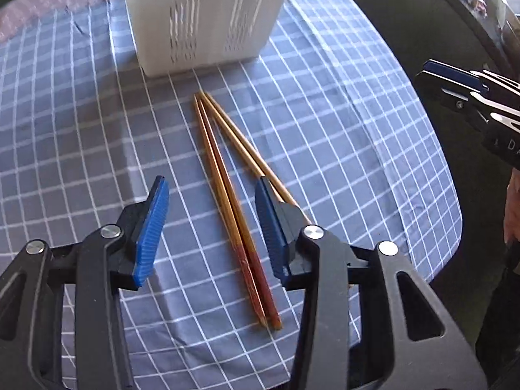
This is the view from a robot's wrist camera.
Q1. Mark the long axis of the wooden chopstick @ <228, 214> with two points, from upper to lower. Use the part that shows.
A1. <193, 98> and <264, 328>

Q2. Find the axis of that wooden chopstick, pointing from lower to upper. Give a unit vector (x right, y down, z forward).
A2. [-0.32, -0.94, 0.07]

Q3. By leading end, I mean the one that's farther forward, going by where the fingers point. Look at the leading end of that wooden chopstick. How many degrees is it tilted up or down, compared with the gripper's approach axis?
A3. Up by 50°

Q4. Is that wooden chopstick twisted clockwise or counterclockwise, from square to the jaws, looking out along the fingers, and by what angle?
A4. Counterclockwise by 20°

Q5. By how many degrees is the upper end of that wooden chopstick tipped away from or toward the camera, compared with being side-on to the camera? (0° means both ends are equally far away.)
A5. Away by 3°

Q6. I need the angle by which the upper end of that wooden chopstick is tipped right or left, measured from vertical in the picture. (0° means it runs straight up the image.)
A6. Left by 17°

